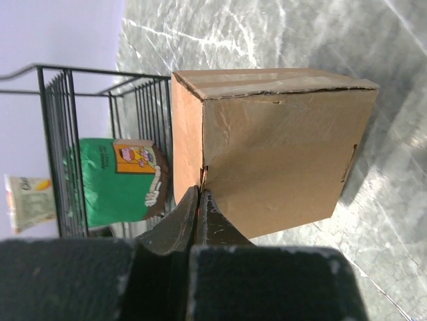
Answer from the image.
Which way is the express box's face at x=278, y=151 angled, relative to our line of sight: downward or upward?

downward

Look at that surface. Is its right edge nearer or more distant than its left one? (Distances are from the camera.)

more distant

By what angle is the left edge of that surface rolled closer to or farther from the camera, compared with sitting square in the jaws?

closer to the camera by 22 degrees

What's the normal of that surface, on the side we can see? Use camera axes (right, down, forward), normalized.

(0.36, 0.49, -0.79)

